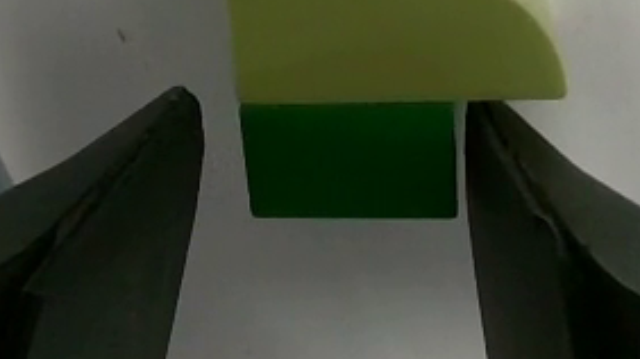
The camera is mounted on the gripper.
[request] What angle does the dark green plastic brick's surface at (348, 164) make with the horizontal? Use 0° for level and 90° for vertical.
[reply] 1 degree
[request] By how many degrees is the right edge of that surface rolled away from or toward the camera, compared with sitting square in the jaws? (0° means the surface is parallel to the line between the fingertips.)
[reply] toward by 5 degrees
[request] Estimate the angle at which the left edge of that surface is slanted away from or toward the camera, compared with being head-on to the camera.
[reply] away by 7 degrees
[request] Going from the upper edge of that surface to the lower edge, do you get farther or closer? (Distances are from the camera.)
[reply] farther
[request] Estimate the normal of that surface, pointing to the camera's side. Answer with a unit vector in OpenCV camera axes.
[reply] [-0.14, 0.50, -0.86]
